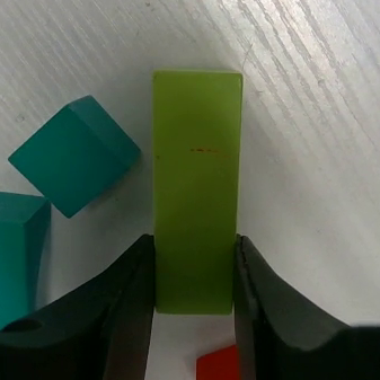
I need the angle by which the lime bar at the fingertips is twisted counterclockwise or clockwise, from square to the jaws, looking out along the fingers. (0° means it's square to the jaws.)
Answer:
0 deg
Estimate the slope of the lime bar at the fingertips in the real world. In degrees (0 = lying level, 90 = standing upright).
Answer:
3 deg
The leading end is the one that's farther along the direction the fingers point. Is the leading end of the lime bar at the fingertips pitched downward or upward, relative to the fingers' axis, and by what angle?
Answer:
57 deg upward
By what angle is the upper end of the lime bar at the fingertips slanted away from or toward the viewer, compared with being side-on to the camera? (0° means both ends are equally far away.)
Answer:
18 deg toward the viewer
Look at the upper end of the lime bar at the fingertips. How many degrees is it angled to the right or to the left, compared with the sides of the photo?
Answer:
0 deg
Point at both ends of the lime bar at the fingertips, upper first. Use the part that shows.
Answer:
x=193, y=70 and x=195, y=313
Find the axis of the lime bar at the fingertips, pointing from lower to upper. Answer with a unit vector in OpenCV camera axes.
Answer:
[-0.01, -0.96, -0.28]
